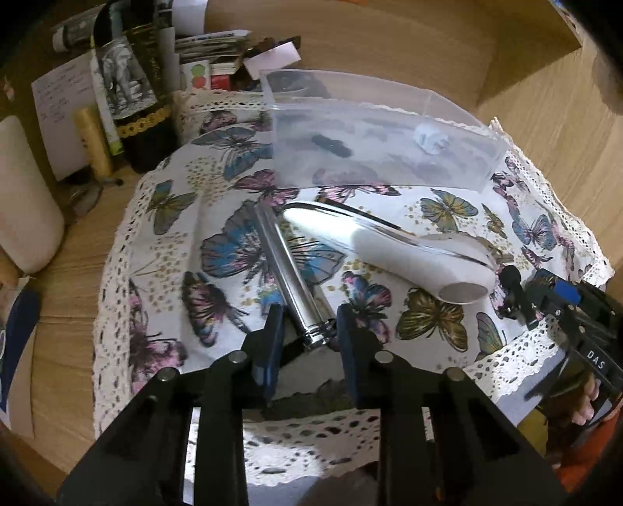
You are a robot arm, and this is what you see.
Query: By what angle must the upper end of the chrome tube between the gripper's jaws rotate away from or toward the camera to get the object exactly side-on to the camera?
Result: Turn it toward the camera by 33°.
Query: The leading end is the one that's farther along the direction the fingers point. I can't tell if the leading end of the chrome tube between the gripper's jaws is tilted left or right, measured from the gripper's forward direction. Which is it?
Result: Left.
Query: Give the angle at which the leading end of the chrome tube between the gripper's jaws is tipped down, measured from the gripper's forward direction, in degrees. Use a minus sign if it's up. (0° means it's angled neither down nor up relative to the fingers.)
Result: -39
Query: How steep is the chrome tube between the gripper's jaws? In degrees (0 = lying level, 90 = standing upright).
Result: 1°.
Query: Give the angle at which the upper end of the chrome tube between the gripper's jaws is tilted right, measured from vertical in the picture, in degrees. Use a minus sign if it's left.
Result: -23
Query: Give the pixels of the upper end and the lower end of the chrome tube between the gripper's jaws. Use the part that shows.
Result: (257, 202) and (319, 345)
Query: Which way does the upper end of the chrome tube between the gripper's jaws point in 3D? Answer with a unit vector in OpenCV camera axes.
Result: (-0.39, -0.75, 0.53)
